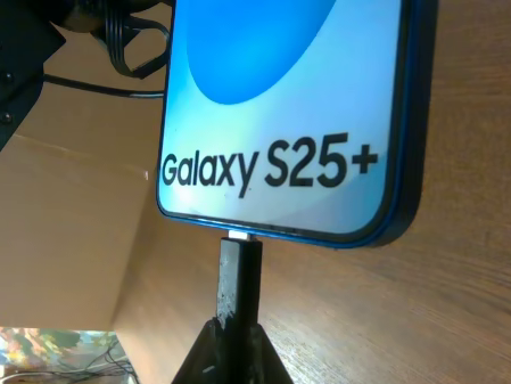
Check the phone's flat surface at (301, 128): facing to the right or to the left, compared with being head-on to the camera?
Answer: Left.
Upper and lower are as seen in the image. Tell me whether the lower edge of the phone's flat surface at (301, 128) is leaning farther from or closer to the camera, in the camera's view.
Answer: Closer.
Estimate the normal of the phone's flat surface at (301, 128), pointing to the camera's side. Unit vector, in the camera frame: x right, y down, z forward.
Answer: x=-0.67, y=-0.11, z=-0.73
